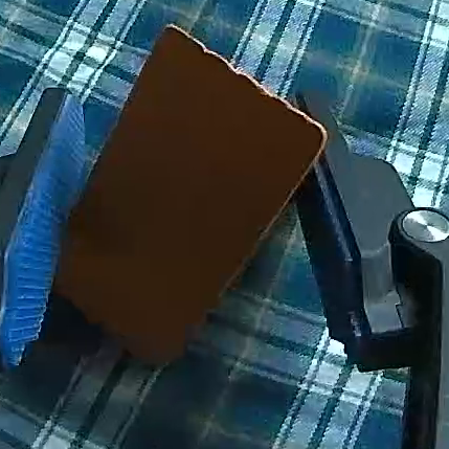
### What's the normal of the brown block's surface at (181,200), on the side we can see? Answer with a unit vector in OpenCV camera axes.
(-0.32, 0.33, -0.89)

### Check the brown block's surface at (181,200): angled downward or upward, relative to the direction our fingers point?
up

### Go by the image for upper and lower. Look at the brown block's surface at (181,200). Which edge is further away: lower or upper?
lower

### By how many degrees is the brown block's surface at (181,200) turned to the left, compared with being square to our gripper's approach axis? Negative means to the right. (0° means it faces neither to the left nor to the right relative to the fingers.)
23

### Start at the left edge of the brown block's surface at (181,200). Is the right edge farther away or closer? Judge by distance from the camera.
closer

